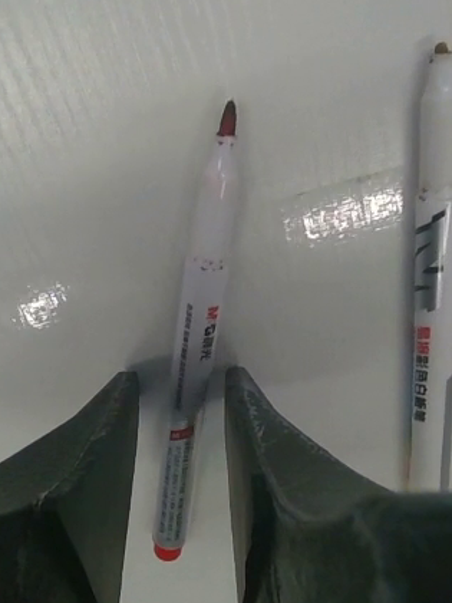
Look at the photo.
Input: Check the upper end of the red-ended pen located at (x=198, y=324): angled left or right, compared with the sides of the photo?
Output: Right.
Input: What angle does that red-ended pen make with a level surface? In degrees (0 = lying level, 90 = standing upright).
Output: 4 deg.
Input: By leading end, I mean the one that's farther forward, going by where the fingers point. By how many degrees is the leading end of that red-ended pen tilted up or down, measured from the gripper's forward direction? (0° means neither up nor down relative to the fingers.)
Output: 65 deg up.
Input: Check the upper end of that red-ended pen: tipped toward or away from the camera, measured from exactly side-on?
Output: Toward.
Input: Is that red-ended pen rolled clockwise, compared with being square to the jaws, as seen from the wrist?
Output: Yes.
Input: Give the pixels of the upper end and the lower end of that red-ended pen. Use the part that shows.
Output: (x=230, y=100) and (x=164, y=559)
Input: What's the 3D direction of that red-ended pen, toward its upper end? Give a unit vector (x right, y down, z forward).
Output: [0.15, -0.90, -0.41]
